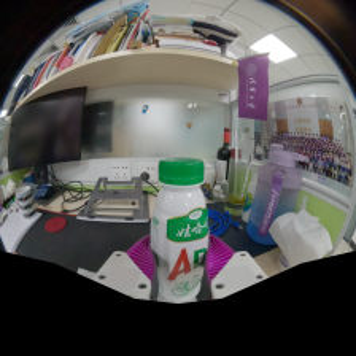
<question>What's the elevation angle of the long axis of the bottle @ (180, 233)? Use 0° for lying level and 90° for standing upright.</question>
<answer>79°</answer>
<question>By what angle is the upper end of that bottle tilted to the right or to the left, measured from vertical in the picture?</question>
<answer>1° right</answer>
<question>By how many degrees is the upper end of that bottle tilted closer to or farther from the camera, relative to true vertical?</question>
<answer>11° farther</answer>
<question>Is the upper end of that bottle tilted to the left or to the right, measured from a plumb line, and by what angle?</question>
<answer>2° left</answer>
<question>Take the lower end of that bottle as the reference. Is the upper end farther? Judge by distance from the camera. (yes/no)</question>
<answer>no</answer>
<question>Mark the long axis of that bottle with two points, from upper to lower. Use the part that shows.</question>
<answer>(181, 159) and (179, 302)</answer>
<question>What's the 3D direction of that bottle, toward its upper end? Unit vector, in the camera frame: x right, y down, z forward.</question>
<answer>x=0.00, y=-1.00, z=-0.07</answer>
